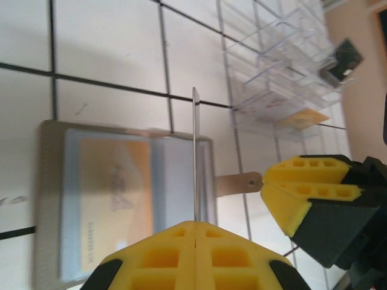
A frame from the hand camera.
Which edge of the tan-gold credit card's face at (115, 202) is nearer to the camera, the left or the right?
Left.
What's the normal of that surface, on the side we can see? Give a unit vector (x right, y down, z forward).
[0.65, -0.18, -0.74]
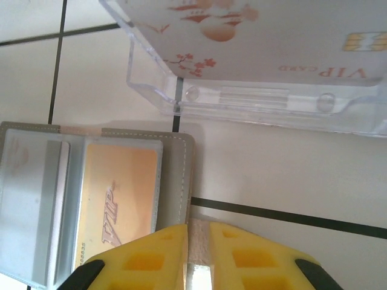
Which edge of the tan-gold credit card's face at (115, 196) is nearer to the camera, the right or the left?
Right.
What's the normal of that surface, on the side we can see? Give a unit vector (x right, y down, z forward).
[-0.39, -0.10, -0.92]
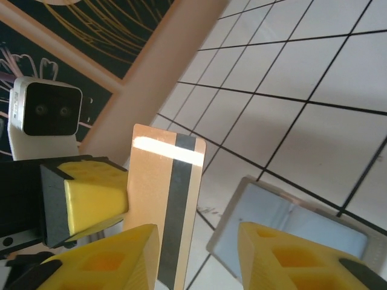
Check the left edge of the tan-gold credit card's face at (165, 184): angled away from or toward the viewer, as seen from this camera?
Away.
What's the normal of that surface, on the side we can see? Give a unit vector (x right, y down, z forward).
[-0.58, 0.04, -0.81]
